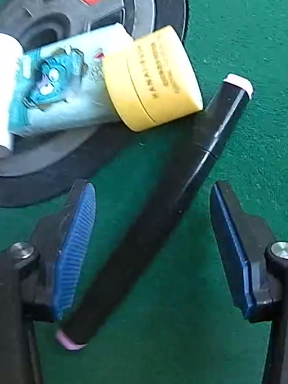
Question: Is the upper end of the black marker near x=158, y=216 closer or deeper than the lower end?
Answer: Closer

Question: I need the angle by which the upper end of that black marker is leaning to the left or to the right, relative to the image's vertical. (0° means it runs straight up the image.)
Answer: Right by 33 deg

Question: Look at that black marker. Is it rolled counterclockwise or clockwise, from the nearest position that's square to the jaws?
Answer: CW

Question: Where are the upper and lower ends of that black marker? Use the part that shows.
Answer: x=242, y=77 and x=65, y=348

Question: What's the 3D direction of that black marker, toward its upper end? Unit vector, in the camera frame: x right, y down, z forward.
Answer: (0.53, -0.84, -0.11)

